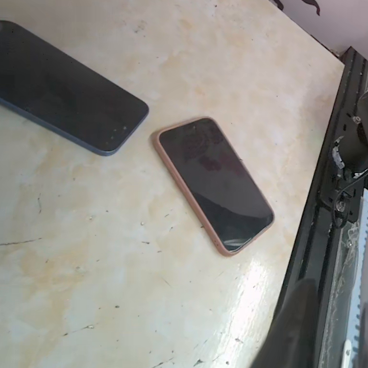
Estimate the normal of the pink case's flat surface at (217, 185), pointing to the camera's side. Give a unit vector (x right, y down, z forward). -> [0.29, -0.41, -0.87]
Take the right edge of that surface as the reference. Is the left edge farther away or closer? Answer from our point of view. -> closer
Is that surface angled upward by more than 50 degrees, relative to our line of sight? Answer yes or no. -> no
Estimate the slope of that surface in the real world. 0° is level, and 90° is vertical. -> 1 degree
